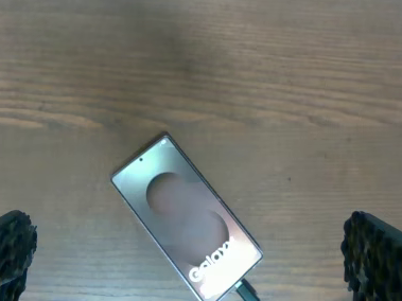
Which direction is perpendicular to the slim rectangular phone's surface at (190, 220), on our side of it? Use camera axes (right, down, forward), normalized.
[0.11, -0.14, -0.98]

